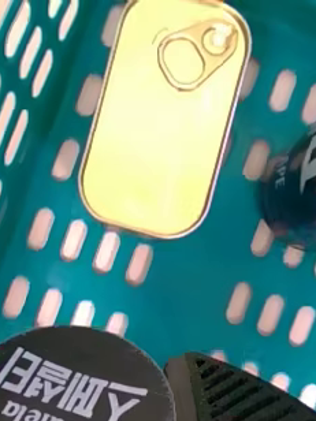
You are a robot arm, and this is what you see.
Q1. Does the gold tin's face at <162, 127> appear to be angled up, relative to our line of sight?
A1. yes

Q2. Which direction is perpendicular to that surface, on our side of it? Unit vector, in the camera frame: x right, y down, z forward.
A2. [0.14, -0.14, -0.98]

